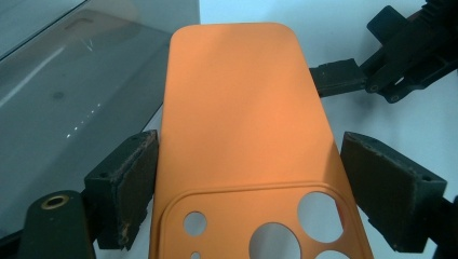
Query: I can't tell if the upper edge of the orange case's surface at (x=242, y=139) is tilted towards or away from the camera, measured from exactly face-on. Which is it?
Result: Away
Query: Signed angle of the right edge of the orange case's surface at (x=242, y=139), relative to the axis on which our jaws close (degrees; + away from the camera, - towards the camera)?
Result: 1
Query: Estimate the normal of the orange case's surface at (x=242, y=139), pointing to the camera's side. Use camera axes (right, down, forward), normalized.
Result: (0.02, -0.51, -0.86)
